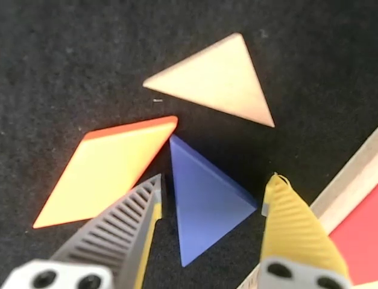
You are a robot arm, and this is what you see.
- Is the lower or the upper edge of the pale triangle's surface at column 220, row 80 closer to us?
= upper
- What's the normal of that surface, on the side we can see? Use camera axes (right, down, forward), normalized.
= [-0.01, 0.48, -0.88]
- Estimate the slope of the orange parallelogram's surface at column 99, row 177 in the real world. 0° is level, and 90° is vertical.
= 1 deg
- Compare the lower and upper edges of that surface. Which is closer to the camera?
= upper
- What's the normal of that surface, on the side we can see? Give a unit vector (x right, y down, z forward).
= [0.05, 0.44, -0.89]
